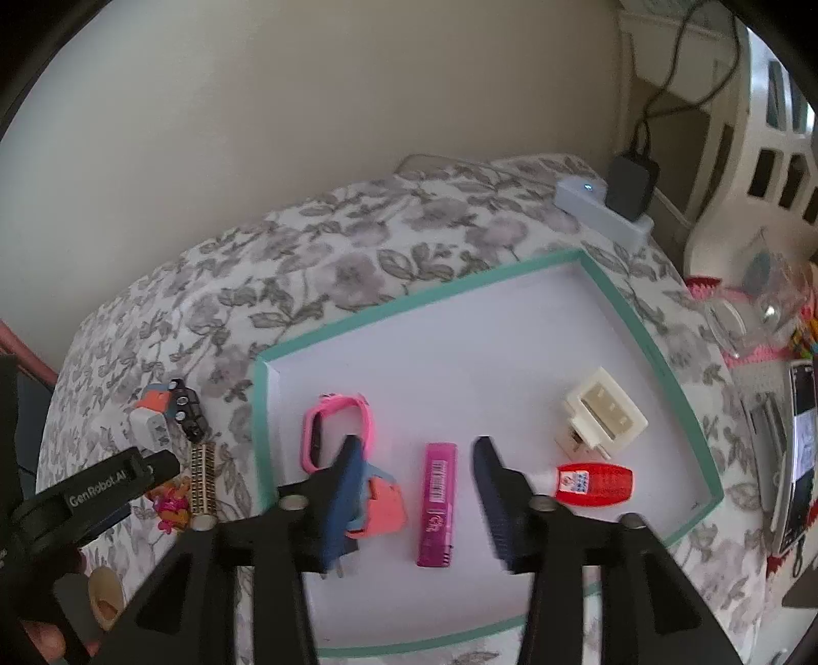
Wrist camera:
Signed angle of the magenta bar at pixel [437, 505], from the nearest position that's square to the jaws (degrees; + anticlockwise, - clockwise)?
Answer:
-6
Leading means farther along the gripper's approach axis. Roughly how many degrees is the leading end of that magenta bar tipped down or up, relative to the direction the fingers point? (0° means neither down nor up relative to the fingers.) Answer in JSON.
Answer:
{"direction": "up", "degrees": 48}
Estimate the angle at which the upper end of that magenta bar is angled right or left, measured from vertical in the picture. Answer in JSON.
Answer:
{"direction": "right", "degrees": 4}
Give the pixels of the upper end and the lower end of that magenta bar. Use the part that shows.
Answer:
[441, 442] and [432, 568]
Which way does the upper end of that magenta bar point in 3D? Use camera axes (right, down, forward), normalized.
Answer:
[0.09, -0.84, 0.54]
